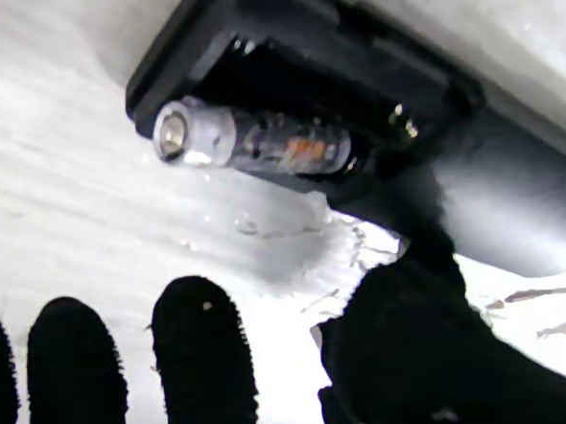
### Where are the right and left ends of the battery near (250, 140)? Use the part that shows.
(351, 155) and (154, 126)

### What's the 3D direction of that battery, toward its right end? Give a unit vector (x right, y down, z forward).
[0.77, 0.09, 0.64]

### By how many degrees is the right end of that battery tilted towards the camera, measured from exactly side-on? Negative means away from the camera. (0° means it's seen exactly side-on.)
-36

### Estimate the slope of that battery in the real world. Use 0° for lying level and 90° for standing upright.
6°

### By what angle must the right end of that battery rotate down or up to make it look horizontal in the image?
turn it up by 8°

